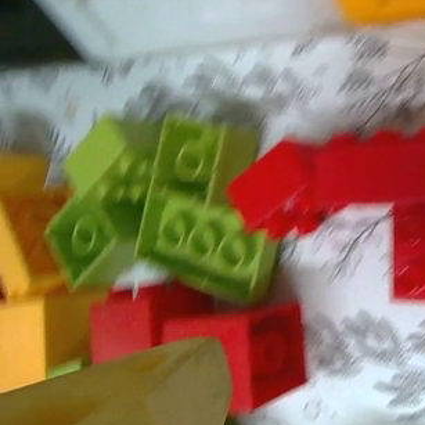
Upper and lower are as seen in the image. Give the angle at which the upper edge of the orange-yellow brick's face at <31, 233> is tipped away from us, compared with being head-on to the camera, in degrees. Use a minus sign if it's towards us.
34

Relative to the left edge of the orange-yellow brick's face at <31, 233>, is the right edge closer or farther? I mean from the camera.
Farther.

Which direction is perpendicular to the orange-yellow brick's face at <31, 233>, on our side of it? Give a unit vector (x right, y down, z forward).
x=0.42, y=-0.56, z=-0.71

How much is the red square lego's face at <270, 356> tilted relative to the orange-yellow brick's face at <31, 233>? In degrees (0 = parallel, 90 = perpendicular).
31 degrees.

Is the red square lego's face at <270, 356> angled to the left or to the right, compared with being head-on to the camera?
Right.

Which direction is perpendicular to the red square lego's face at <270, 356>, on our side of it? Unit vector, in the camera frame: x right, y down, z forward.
x=0.71, y=-0.10, z=-0.70

